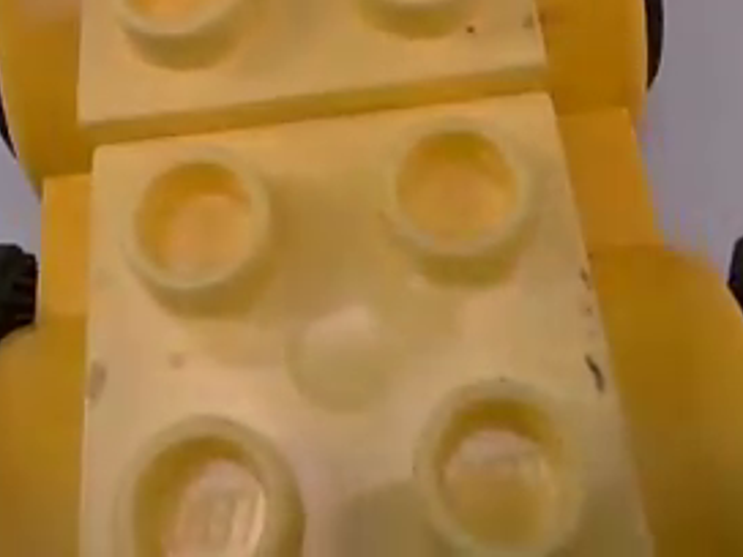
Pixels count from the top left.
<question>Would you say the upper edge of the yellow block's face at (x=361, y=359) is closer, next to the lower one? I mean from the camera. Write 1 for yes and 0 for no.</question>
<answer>0</answer>
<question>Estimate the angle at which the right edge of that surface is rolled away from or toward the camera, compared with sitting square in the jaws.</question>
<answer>4° toward the camera.</answer>
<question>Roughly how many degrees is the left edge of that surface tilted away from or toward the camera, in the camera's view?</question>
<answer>5° away from the camera.</answer>
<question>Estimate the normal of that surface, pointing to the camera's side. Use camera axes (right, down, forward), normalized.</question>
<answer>x=-0.08, y=-0.24, z=-0.97</answer>
